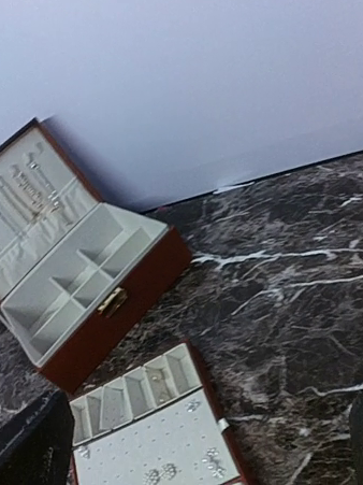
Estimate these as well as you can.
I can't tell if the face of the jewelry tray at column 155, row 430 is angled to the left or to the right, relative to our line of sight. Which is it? left
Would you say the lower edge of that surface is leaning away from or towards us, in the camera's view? towards
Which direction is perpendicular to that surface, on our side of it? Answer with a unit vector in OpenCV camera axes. [-0.44, -0.68, -0.58]
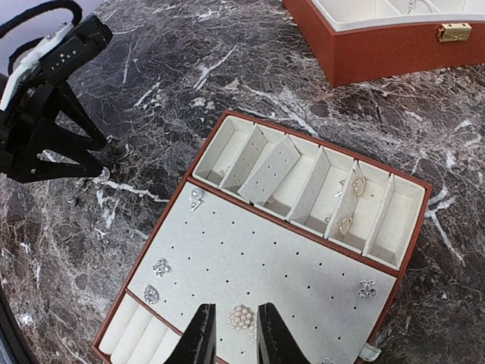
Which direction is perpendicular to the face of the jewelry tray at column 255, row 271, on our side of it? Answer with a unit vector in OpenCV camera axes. [-0.26, -0.37, -0.89]
